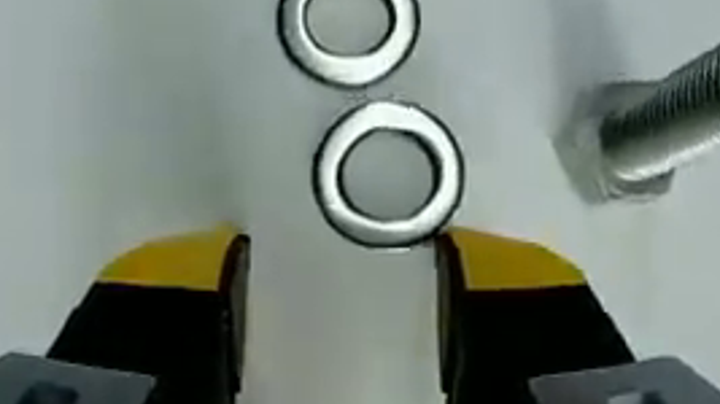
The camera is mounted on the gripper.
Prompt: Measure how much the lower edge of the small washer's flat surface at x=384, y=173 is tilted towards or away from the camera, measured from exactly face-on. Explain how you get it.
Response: Normal (right, down, forward): (0.04, -0.05, -1.00)
Result: towards by 6 deg

